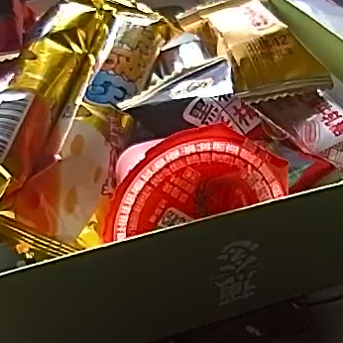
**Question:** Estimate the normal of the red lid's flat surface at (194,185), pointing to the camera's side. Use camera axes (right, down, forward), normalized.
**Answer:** [0.29, 0.22, -0.93]

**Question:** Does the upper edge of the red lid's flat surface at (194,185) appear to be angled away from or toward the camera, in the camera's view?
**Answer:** toward the camera

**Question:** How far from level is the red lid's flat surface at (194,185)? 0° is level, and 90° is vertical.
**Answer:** 70 degrees

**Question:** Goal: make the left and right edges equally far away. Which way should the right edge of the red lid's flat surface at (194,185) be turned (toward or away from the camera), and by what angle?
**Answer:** turn it 20 degrees toward the camera

